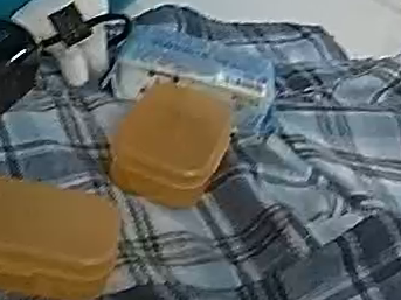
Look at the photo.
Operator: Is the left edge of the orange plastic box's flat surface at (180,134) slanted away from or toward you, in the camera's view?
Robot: toward
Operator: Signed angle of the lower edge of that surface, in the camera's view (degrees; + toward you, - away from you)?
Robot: 51
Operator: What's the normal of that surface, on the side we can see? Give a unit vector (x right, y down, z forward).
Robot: (0.22, -0.75, -0.63)
